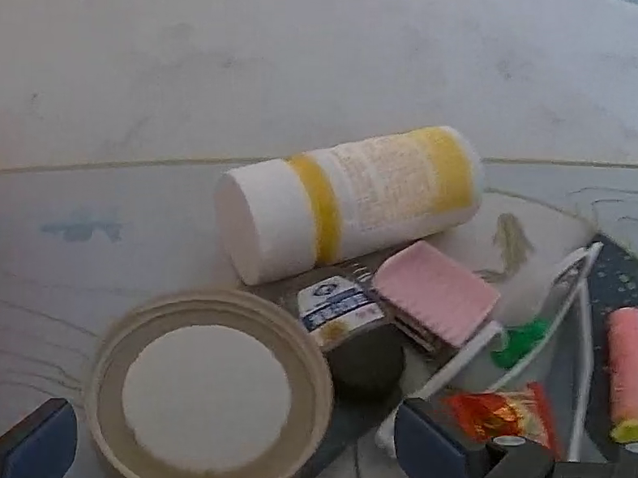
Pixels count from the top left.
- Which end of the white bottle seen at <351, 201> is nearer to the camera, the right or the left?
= The left end
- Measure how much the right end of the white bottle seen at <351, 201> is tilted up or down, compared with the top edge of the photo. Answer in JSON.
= {"direction": "up", "degrees": 17}
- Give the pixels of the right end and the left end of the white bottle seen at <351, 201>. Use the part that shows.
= <480, 162> and <221, 241>
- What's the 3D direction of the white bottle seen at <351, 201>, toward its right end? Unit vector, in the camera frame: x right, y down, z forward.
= x=0.87, y=-0.28, z=0.40
